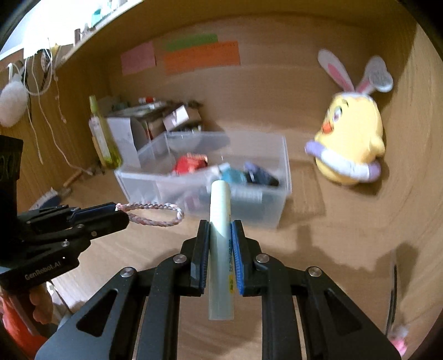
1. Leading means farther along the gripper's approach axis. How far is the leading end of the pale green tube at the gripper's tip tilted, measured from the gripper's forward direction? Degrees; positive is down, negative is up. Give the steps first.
Ends: upper (220,180); lower (220,320)
Axis, lower to upper (right, down, forward): [0.00, -0.82, 0.58]
Fingers: [-0.02, -0.23, 0.97]
Result: -41
